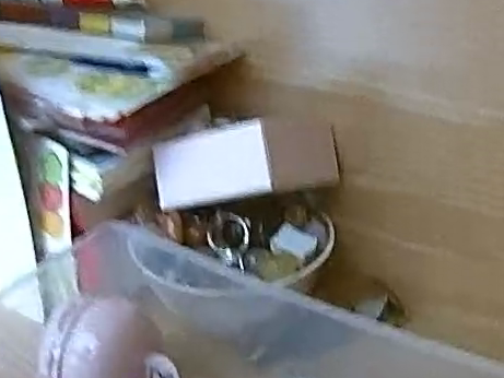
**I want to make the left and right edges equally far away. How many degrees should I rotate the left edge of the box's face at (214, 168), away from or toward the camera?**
turn it toward the camera by 37°

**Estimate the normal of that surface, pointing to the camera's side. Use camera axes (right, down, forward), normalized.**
(-0.56, 0.12, -0.82)

